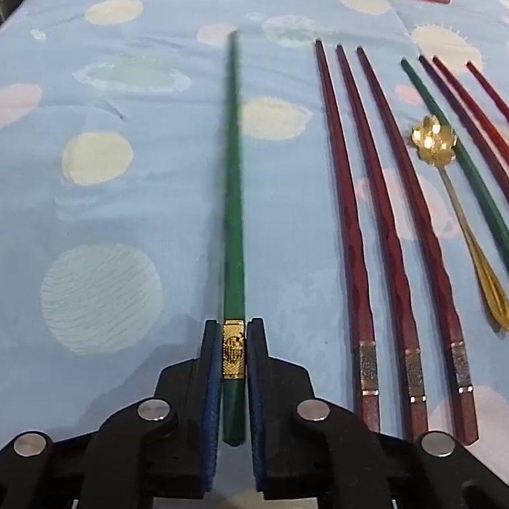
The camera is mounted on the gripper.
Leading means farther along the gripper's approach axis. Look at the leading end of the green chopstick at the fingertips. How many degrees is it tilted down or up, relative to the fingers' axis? 36° up
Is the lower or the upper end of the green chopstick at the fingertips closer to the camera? the lower end
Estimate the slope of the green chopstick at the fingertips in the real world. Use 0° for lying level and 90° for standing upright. 5°
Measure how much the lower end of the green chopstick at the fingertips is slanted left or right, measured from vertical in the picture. 0°
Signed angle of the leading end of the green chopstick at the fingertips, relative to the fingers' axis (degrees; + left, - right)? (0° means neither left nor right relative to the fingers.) 0
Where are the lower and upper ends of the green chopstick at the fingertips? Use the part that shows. (234, 446) and (233, 32)
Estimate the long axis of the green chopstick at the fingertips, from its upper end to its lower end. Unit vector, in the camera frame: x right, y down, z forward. x=0.03, y=0.83, z=-0.56
